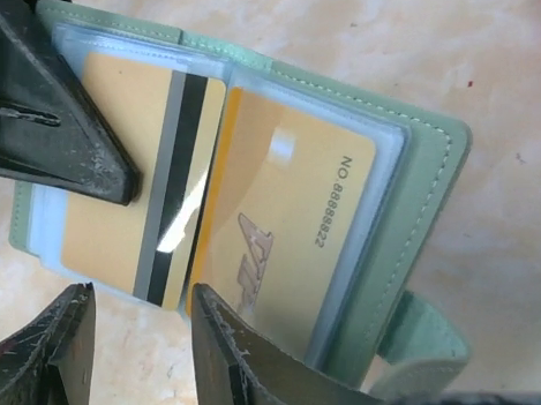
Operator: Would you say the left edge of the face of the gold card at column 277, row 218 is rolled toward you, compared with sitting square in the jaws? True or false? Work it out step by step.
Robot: Normal (right, down, forward): (-0.51, 0.06, -0.86)
Line between the fingertips: (0.97, 0.01, 0.24)
Result: False.
